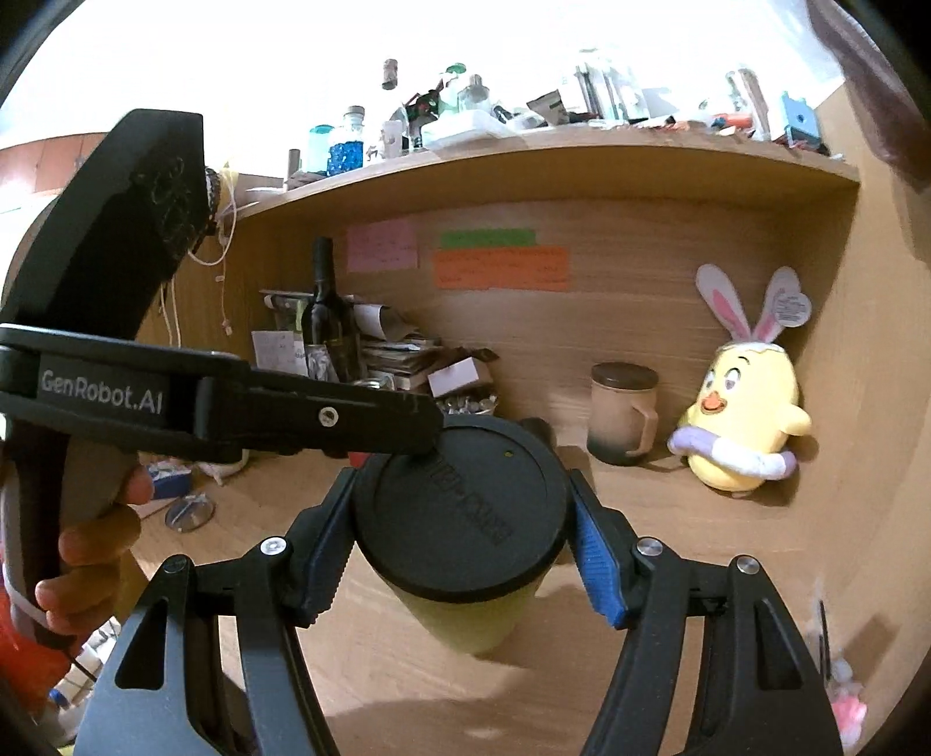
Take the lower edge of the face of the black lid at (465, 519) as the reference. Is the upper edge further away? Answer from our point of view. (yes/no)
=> Yes
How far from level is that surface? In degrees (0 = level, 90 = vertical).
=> 25 degrees
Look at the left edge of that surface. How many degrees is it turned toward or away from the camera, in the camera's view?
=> 5 degrees away from the camera
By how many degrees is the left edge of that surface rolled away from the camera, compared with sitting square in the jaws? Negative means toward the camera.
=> 6
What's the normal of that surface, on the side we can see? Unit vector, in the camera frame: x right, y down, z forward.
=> (-0.08, -0.75, -0.65)
